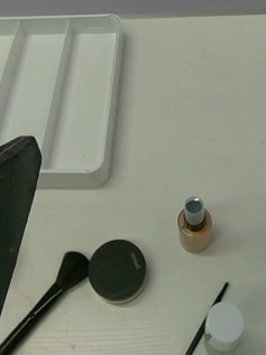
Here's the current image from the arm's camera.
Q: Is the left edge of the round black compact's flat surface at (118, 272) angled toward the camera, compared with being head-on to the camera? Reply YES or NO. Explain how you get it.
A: Normal (right, down, forward): [-0.15, -0.36, -0.92]
Result: NO
